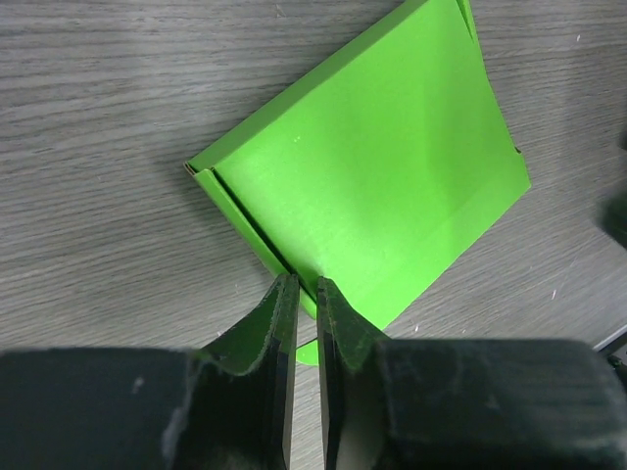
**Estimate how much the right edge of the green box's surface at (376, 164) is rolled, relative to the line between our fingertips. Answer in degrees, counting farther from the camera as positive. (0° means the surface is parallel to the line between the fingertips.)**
25

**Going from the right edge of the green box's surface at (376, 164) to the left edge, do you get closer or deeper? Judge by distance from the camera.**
Closer

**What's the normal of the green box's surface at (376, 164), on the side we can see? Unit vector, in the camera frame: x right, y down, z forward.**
x=0.44, y=0.22, z=-0.87

